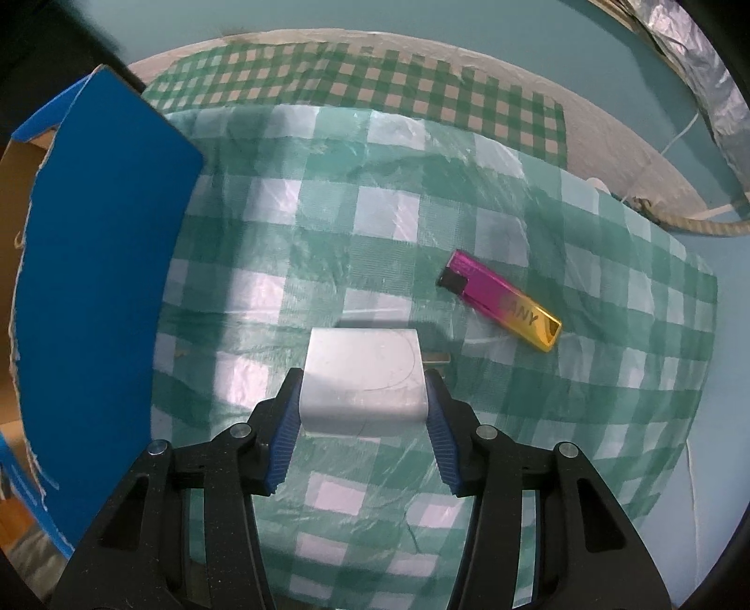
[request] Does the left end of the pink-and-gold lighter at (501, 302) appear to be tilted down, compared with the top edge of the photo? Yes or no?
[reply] no
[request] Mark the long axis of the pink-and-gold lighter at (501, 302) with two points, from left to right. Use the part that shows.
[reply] (445, 265) and (555, 341)
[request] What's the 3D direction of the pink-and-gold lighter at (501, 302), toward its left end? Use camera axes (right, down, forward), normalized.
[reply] [-0.85, -0.52, 0.02]
